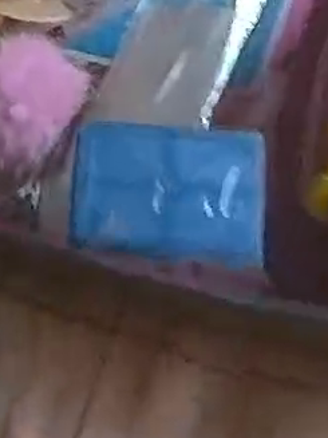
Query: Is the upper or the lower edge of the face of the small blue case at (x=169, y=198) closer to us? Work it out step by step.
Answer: Normal (right, down, forward): [-0.03, -0.14, -0.99]
Result: lower
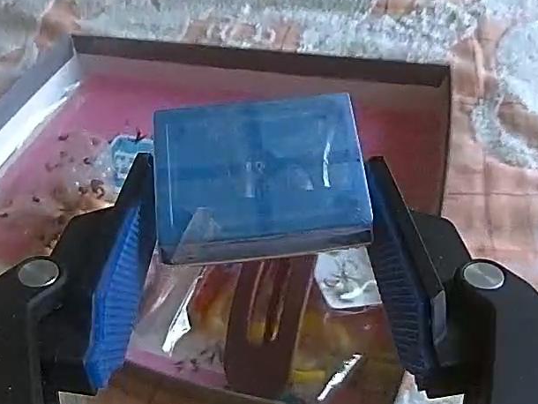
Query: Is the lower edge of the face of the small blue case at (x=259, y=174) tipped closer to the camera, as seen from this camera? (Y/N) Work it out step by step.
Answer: Normal (right, down, forward): [-0.05, -0.18, -0.98]
Result: Y
